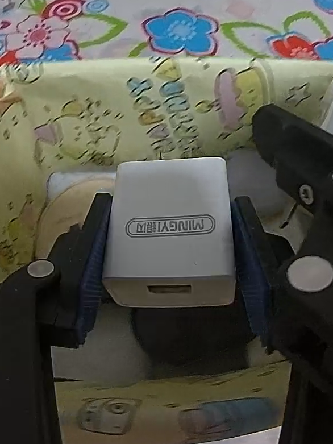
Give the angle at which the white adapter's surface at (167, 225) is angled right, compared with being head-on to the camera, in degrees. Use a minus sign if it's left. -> -6
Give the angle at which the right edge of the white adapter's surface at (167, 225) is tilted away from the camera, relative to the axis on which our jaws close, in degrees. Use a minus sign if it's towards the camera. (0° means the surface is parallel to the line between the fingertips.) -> -6
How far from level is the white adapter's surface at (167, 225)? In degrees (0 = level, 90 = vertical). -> 8 degrees
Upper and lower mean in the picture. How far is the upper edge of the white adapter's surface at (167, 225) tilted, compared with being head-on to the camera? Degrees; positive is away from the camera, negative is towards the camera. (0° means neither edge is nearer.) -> 26
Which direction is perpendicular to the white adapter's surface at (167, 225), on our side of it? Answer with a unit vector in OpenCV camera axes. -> (-0.10, -0.44, -0.89)
